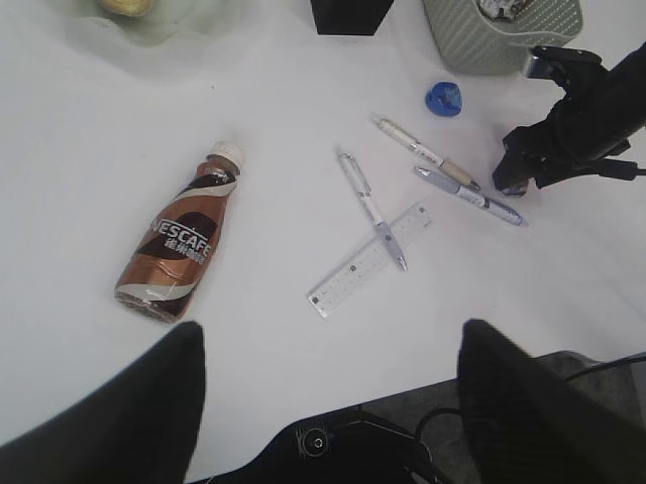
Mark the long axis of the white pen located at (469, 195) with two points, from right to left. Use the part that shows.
(527, 224) and (414, 168)
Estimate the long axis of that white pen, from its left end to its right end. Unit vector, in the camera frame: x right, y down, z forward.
[0.90, 0.41, 0.16]
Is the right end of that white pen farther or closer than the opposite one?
farther
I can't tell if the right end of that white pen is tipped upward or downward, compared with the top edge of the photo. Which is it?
downward
